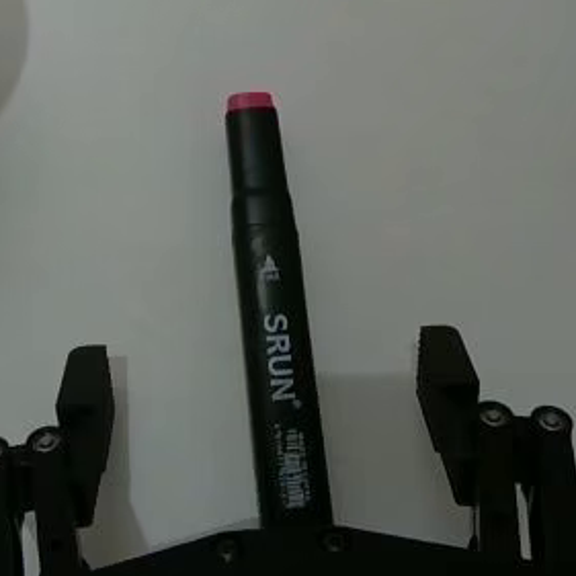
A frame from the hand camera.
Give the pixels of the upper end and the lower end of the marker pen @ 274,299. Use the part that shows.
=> 248,93 and 303,526
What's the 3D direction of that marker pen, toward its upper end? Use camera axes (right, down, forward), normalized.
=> [-0.13, -0.98, 0.18]
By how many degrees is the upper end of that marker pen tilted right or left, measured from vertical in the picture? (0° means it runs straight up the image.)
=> Left by 7°.
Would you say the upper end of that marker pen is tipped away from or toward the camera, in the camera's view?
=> Away from the camera.
